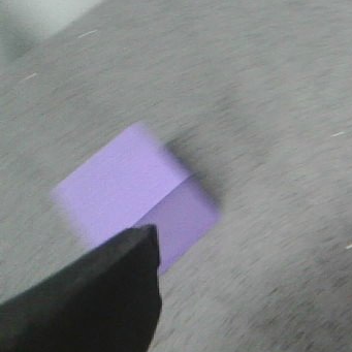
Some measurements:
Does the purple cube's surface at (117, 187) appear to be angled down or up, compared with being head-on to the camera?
up
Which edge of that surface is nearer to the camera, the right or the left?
the right edge
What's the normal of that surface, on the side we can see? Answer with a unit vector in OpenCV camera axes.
(-0.44, -0.45, -0.77)
